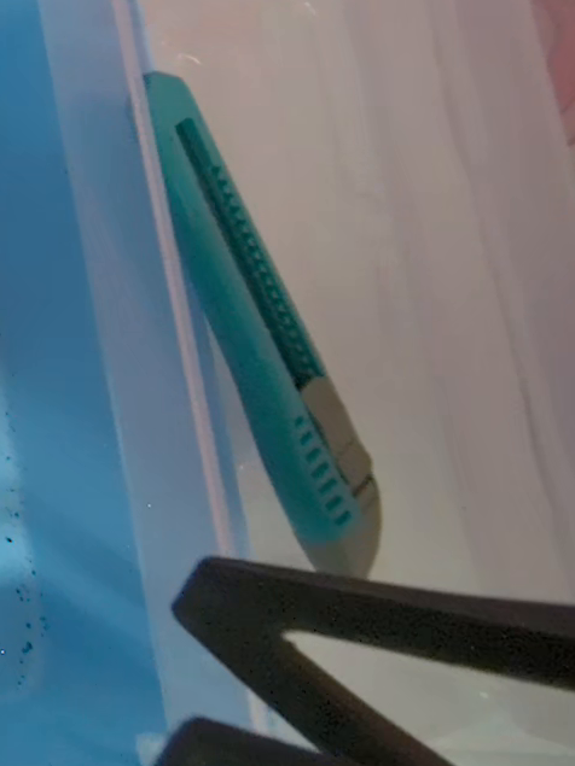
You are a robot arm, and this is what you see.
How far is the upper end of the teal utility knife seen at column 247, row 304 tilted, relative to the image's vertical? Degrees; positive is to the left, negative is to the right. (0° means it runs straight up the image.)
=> 23
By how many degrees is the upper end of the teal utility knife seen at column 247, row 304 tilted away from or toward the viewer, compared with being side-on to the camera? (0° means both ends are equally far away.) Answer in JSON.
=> {"direction": "toward", "degrees": 16}
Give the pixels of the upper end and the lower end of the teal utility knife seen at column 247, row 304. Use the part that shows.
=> column 150, row 71 and column 360, row 576
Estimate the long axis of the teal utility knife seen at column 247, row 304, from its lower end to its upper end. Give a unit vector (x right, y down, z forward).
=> x=-0.25, y=-0.91, z=-0.32
